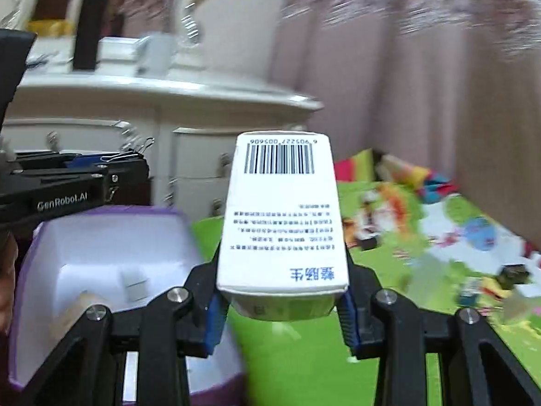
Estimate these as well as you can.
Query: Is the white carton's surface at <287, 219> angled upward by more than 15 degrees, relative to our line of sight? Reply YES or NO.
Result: YES
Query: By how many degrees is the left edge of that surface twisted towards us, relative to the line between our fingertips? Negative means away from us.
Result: 0
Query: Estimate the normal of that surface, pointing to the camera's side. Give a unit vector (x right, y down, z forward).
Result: (-0.03, -0.50, -0.87)
